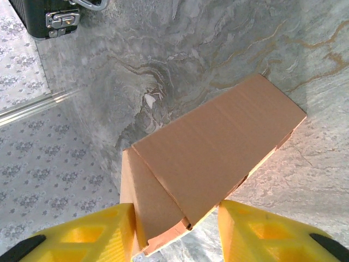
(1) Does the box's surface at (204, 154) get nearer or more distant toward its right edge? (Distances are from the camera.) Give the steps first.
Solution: Normal (right, down, forward): (0.17, -0.54, -0.82)
Result: more distant
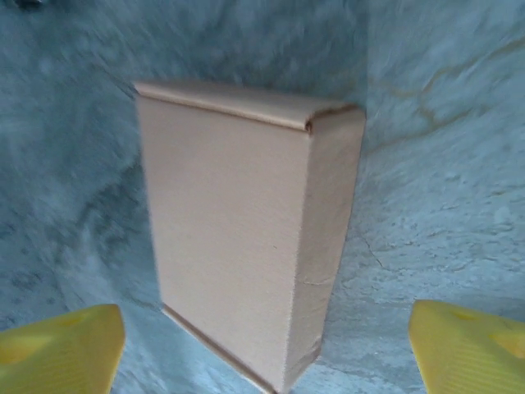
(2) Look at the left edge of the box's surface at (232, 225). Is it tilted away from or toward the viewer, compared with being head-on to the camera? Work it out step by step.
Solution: Normal (right, down, forward): (-0.61, 0.33, -0.73)
Result: away from the viewer
